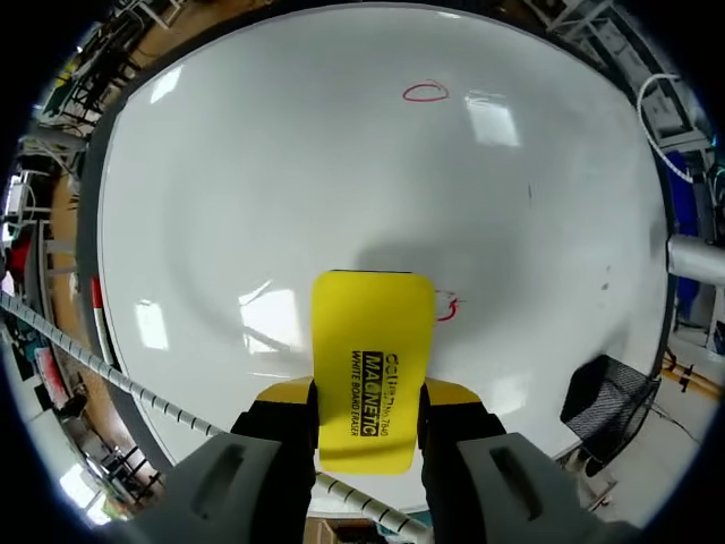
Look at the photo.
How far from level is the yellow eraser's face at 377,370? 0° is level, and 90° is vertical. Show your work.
Normal (right, down, forward): (-0.06, -0.05, -1.00)
Up: (0.00, 0.08, -1.00)
Result: 8°
